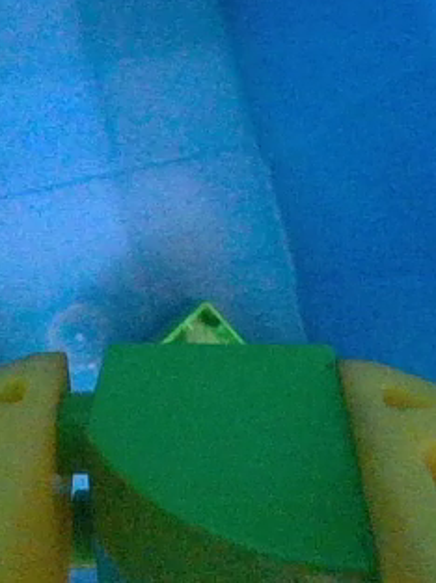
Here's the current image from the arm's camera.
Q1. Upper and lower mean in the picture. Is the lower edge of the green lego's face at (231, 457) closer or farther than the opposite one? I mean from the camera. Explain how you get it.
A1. Normal (right, down, forward): [0.01, -0.83, -0.55]
Result: Closer.

